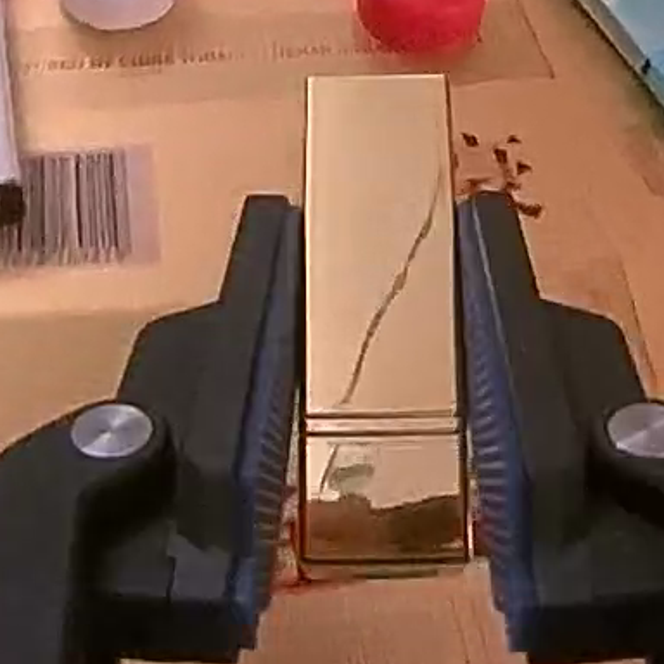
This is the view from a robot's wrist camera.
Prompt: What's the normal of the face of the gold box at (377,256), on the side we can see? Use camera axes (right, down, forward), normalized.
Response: [-0.02, -0.38, -0.93]

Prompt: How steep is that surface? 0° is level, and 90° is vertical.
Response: 9°

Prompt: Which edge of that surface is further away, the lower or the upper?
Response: Upper

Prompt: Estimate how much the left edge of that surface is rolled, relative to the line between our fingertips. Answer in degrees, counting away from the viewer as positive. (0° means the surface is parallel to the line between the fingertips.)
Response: 0

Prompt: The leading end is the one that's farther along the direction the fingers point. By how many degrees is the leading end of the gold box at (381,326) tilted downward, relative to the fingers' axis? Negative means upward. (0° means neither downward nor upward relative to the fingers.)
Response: -34

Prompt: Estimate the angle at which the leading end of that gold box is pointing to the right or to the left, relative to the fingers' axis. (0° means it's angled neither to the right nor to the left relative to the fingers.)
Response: 1° right

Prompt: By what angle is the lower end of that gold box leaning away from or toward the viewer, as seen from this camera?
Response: 22° toward

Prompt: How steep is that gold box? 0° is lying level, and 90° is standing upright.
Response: 5°

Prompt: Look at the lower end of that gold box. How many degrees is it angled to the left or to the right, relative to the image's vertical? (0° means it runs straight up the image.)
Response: 1° left

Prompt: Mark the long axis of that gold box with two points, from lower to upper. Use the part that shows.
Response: (377,575) and (385,75)

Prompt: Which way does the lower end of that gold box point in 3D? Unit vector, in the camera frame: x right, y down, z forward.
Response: [-0.04, 0.94, -0.35]

